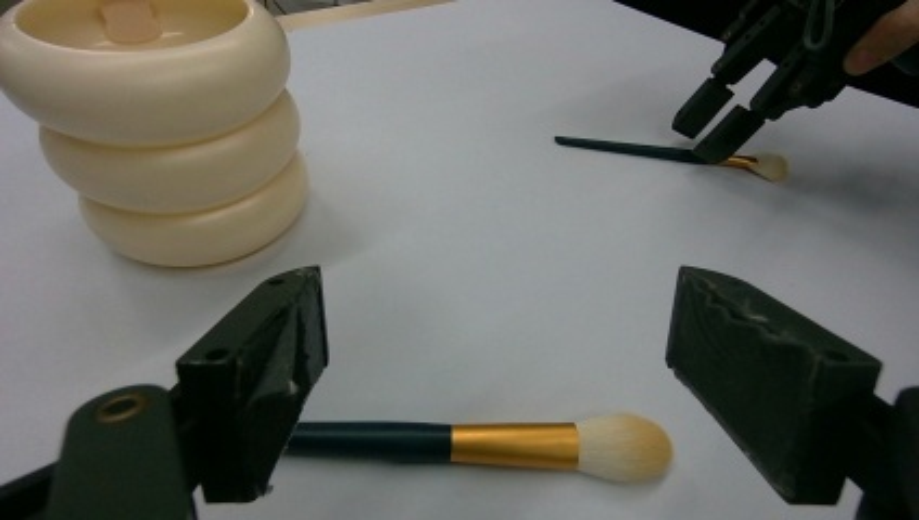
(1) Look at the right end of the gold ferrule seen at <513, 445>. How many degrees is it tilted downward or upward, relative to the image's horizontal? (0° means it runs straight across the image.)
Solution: Downward by 3°.
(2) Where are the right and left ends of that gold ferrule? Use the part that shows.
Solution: <578, 448> and <451, 442>
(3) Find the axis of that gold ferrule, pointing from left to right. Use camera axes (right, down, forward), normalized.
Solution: x=1.00, y=0.08, z=0.06
